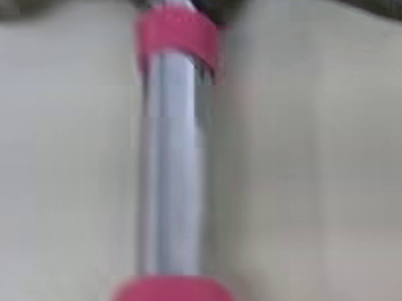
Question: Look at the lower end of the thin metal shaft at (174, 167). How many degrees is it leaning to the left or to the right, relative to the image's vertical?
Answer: To the left by 1°.

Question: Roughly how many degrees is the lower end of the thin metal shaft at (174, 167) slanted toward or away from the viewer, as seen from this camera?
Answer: Toward the viewer by 33°.

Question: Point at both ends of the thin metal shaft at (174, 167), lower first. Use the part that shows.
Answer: (172, 276) and (176, 52)

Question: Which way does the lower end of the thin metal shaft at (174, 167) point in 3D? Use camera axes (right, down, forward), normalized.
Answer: (-0.05, 0.83, -0.55)

